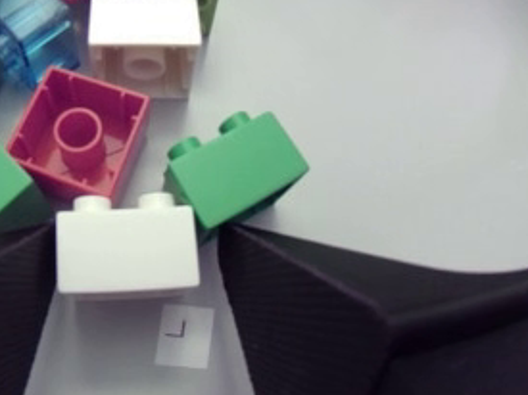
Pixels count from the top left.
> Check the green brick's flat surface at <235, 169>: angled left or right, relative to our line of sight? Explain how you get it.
Normal (right, down, forward): (0.27, -0.25, -0.93)
Result: Right
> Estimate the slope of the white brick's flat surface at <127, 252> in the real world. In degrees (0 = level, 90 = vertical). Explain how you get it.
Normal (right, down, forward): (0.25, -0.22, -0.94)
Up: (0.28, -0.28, -0.92)
Result: 4°
